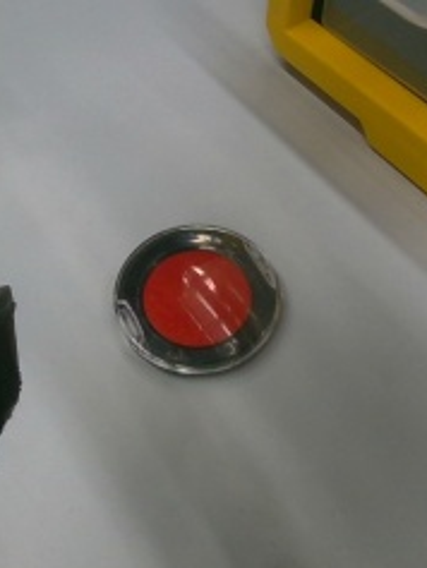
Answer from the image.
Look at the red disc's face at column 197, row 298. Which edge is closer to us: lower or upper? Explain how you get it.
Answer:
Normal (right, down, forward): (-0.03, -0.46, -0.88)
Result: lower
